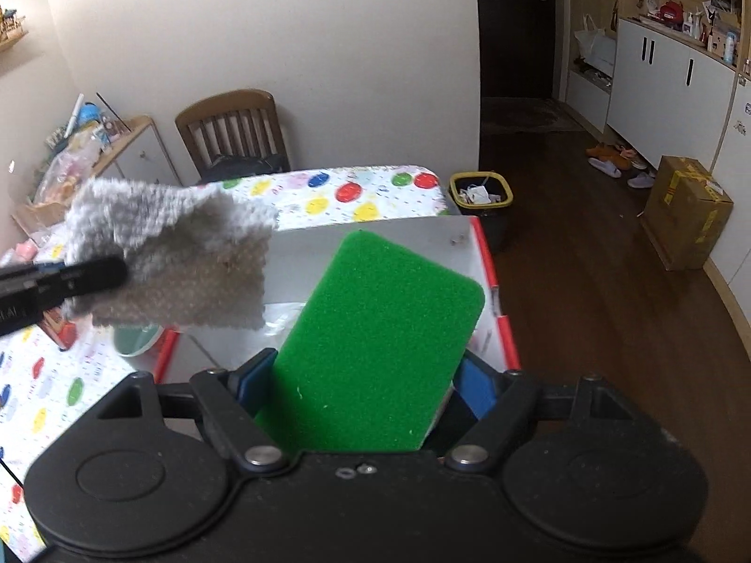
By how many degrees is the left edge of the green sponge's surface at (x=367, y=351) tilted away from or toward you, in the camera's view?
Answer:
0 deg
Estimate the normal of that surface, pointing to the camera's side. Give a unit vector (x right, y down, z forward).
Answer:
(0.02, -0.25, -0.97)
